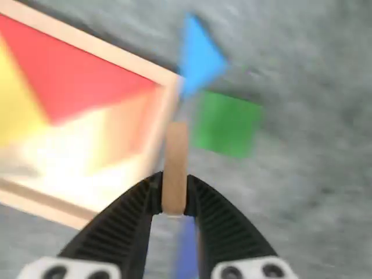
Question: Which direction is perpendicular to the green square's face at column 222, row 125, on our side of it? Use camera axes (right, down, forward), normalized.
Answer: x=0.02, y=0.26, z=-0.97

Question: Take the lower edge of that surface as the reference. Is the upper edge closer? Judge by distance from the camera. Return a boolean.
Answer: True

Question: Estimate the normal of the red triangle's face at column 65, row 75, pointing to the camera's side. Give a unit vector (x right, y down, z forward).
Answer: x=0.03, y=0.27, z=-0.96

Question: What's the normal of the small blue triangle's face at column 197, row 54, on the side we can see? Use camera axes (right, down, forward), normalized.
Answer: x=-0.02, y=0.27, z=-0.96

